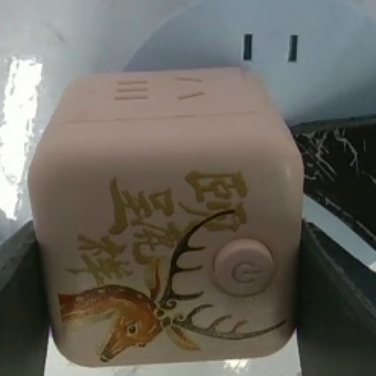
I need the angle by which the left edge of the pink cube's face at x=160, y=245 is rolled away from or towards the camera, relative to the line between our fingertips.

Towards by 3 deg.

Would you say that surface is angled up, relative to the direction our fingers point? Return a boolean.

True

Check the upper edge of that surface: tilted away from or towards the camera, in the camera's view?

Towards.

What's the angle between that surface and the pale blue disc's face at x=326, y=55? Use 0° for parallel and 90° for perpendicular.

2 deg.

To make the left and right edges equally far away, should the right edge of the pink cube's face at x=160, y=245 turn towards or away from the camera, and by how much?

Turn it towards the camera by 2 deg.

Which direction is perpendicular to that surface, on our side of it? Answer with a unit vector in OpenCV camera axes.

(0.07, 0.38, -0.92)

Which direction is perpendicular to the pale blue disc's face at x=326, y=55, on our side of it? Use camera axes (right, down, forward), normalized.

(0.09, 0.35, -0.93)

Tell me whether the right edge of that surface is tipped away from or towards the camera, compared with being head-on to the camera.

Away.

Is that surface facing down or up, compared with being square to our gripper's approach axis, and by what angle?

Up by 32 deg.

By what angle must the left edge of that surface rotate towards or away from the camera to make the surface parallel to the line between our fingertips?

Turn it away from the camera by 5 deg.

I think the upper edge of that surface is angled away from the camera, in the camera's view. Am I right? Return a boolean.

False

